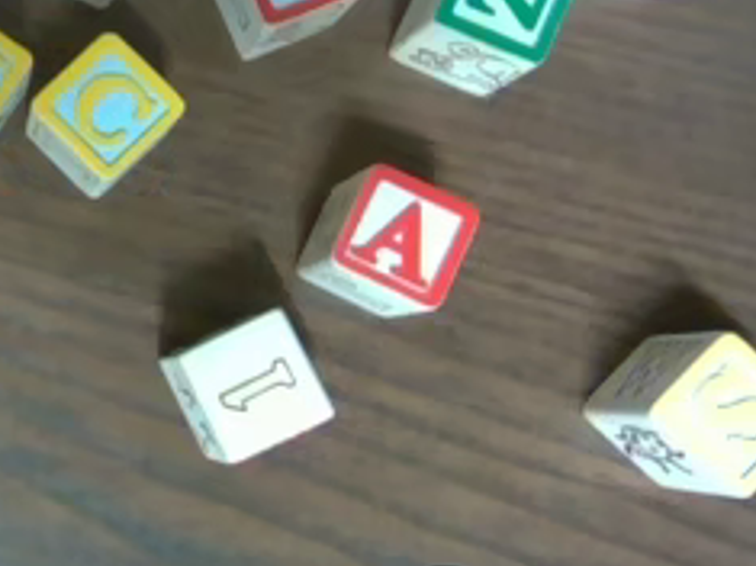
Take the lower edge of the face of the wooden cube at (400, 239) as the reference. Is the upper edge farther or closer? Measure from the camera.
Farther
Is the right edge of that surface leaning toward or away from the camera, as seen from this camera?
Away from the camera
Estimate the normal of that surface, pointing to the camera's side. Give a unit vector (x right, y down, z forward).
[0.35, -0.09, -0.93]
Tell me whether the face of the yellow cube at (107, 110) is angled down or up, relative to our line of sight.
Up
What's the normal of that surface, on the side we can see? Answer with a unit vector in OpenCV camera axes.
[0.36, -0.09, -0.93]
